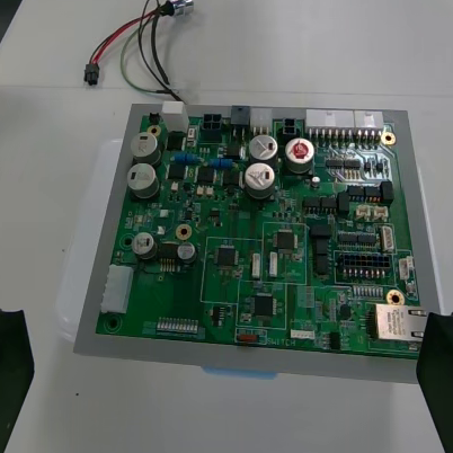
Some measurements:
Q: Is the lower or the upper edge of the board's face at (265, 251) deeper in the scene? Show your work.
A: Normal (right, down, forward): (-0.09, -0.31, -0.95)
Result: upper
